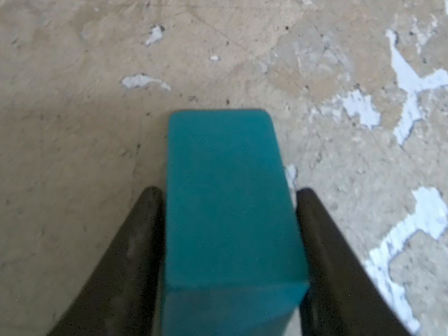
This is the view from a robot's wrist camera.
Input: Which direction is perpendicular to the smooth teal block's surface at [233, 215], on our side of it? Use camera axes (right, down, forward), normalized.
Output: (0.10, -0.46, -0.88)
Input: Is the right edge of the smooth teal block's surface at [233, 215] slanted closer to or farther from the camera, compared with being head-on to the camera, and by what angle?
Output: farther from the camera by 7 degrees
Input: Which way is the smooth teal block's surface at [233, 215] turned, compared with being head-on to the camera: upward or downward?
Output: upward
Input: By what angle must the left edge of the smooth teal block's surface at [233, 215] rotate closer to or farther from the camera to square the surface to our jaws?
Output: turn it farther from the camera by 6 degrees
